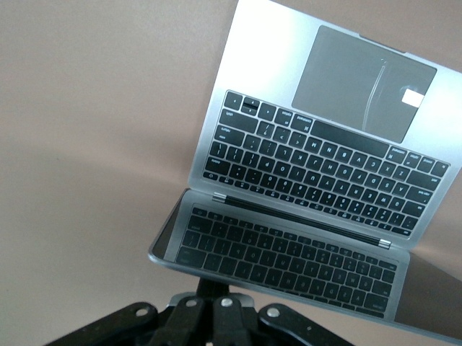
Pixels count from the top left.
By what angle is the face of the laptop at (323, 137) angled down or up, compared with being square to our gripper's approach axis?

down by 13°

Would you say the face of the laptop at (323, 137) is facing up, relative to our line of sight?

nope

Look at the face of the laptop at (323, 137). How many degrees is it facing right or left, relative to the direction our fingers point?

right by 1°

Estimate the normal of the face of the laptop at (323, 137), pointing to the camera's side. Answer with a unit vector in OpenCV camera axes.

(0.02, 0.29, -0.96)

